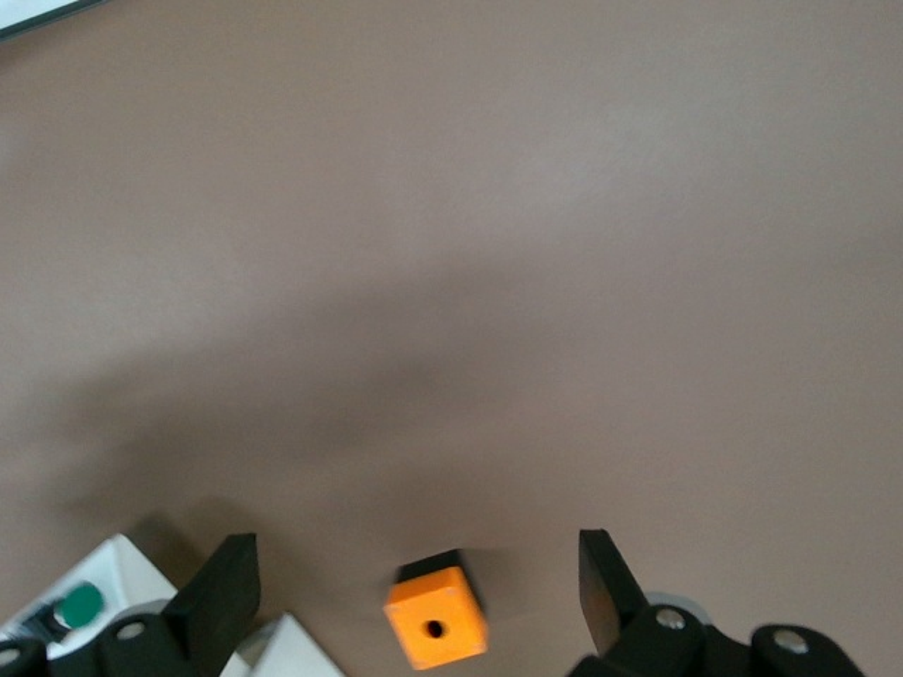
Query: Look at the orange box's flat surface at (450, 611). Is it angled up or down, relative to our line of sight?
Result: down
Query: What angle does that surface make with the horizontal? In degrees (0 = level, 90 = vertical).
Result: 3°
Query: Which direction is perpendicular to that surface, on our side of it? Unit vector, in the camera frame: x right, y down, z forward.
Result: (-0.06, 0.19, -0.98)
